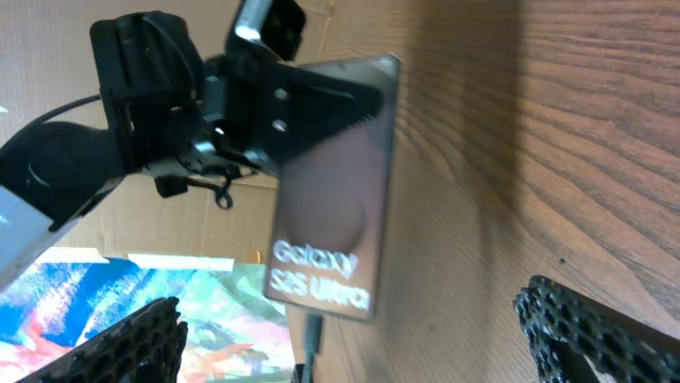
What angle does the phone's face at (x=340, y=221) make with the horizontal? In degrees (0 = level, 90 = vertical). 44°
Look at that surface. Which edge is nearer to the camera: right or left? right
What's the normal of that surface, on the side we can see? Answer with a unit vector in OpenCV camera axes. [-0.42, -0.12, -0.90]
